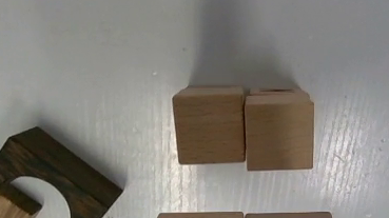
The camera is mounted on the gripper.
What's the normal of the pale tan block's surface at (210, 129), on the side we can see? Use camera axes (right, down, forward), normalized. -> (-0.12, 0.14, -0.98)
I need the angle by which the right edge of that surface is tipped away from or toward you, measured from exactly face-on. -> 5 degrees toward.
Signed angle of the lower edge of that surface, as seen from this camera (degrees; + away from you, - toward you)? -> 11
